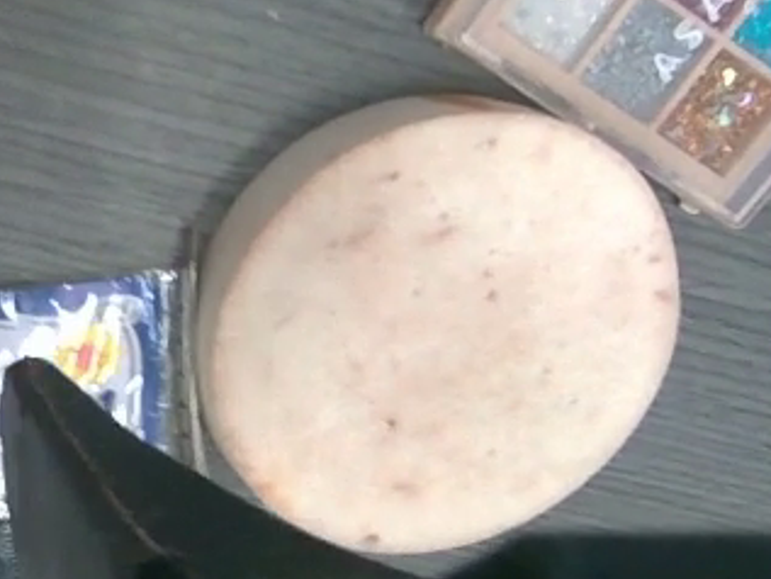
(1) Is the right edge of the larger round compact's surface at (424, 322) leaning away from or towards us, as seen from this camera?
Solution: away
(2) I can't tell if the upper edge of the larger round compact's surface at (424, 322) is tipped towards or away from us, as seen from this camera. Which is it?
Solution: towards
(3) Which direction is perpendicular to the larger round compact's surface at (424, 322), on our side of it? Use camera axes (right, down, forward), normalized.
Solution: x=0.46, y=0.34, z=-0.82
